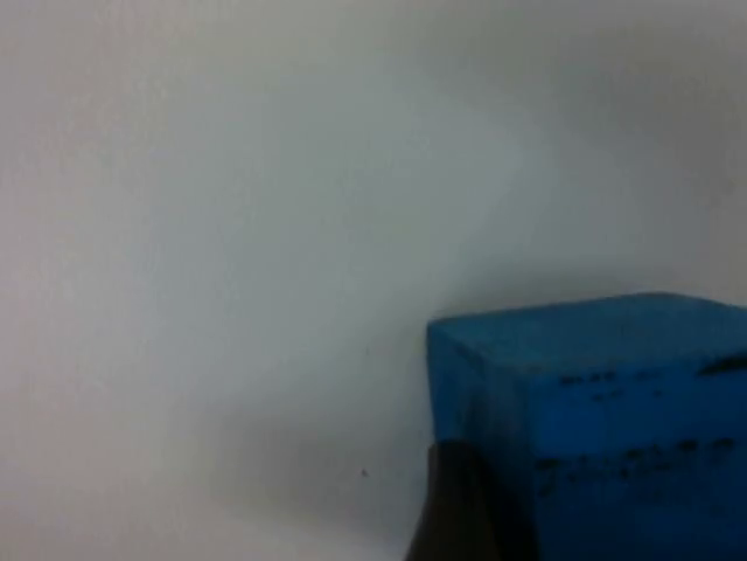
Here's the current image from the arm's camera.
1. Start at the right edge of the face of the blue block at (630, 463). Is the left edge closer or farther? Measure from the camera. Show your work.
Normal (right, down, forward): [0.12, 0.07, -0.99]
Result: Closer.
